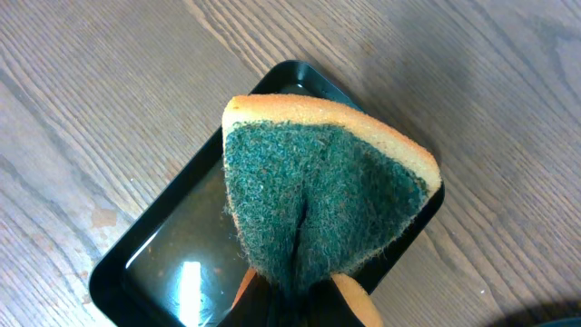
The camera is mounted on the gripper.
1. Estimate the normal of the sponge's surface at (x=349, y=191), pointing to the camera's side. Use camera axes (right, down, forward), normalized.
[-0.21, 0.08, -0.97]
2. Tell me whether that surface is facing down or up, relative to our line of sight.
Down.
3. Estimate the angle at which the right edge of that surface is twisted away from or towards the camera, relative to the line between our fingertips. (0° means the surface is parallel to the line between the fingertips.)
12 degrees towards.
